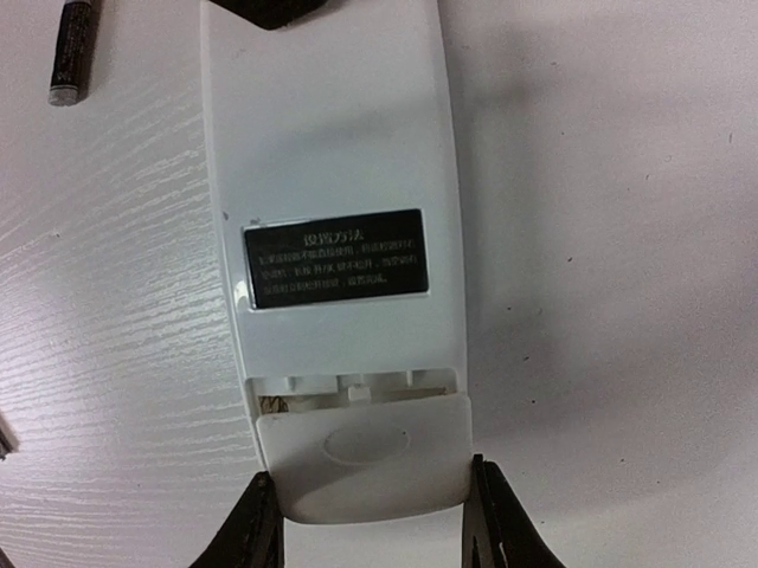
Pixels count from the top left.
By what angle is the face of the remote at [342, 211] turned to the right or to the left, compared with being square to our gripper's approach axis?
3 deg to the left.
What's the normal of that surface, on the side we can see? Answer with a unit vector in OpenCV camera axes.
[-0.02, 0.18, -0.98]
